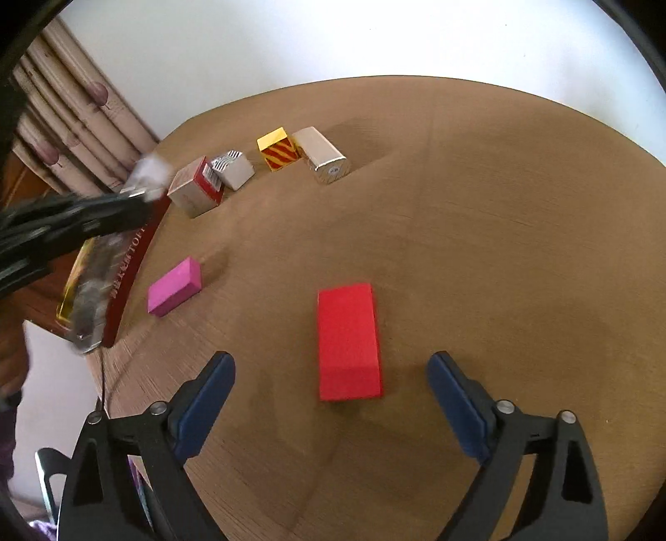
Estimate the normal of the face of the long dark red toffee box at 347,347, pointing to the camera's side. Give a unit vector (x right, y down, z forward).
[-0.28, -0.47, -0.84]
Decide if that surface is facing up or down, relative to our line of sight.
Up.
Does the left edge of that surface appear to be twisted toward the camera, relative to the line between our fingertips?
No.
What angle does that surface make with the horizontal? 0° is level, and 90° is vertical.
1 deg.
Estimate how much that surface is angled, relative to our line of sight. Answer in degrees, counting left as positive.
13
